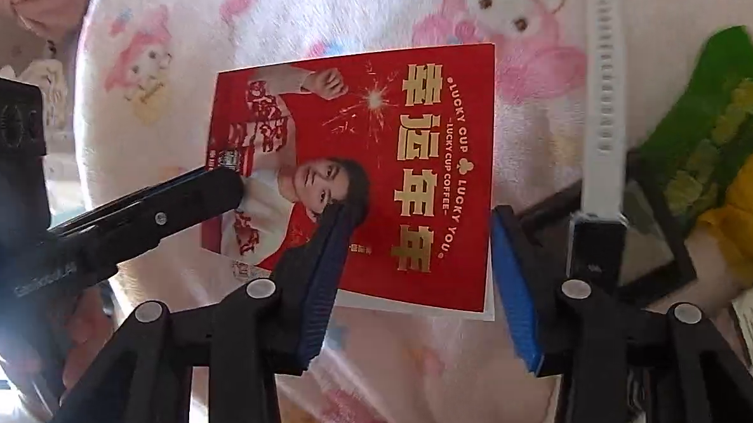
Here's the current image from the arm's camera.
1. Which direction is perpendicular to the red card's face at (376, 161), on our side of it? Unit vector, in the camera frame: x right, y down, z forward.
(-0.41, 0.04, -0.91)
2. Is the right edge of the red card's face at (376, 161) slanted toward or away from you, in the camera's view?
toward
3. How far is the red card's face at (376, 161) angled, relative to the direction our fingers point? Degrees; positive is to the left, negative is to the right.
20
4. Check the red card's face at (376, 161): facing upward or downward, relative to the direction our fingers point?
up
